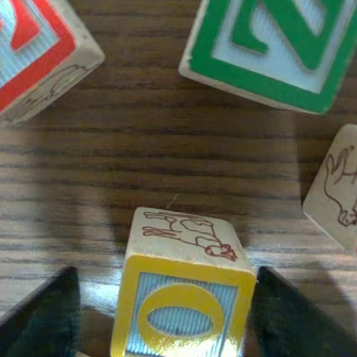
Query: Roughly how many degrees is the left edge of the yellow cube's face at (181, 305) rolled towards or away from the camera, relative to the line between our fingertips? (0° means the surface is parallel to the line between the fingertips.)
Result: Towards by 1°.
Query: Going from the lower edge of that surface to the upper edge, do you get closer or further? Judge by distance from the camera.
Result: Closer.
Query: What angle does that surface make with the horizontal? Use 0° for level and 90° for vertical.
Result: 1°.
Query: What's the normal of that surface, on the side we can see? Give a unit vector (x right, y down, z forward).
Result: (0.06, 0.24, -0.97)
